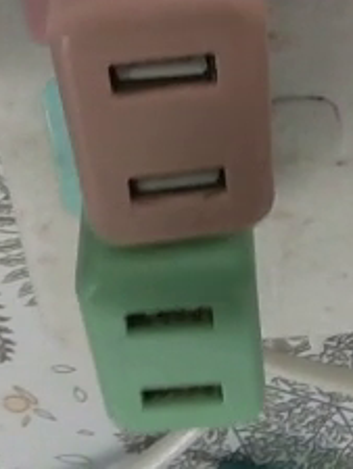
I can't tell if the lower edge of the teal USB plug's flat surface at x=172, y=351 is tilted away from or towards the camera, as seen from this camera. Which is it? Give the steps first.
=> Normal (right, down, forward): [0.02, 0.72, -0.70]
Result: away
